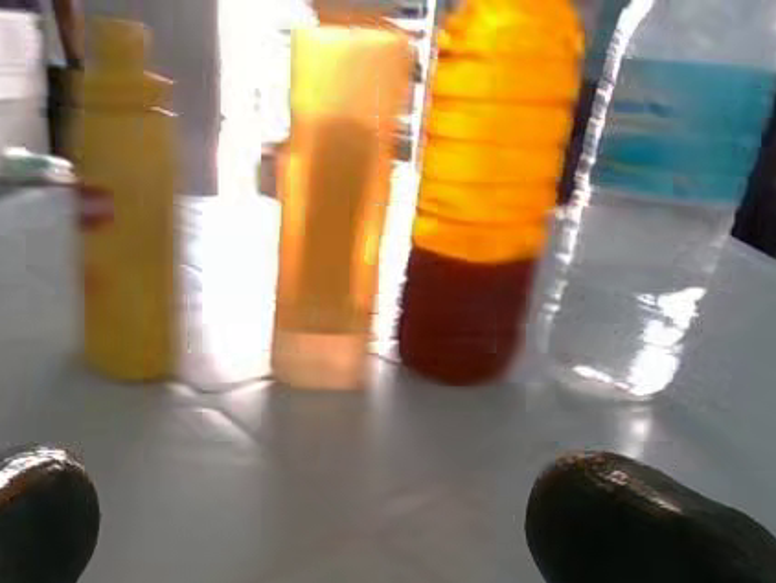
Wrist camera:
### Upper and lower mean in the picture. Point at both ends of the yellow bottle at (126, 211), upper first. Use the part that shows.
(121, 20) and (131, 380)

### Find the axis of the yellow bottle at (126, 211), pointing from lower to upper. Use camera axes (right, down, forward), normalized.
x=0.11, y=-0.96, z=-0.25

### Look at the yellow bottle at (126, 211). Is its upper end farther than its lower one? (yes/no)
no

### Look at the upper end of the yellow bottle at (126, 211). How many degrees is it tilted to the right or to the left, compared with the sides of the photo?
2 degrees left

